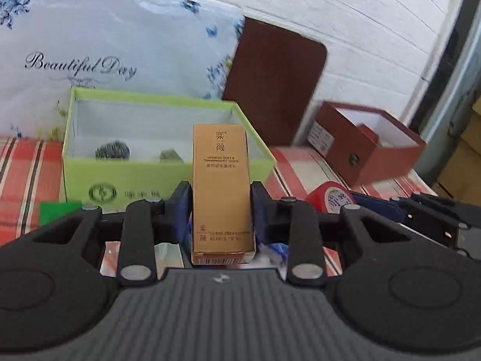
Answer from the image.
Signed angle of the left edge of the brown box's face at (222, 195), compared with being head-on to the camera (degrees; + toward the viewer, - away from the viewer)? 6
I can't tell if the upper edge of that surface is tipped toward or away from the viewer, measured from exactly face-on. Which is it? Away.
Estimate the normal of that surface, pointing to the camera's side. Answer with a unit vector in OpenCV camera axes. x=0.15, y=-0.48, z=-0.86
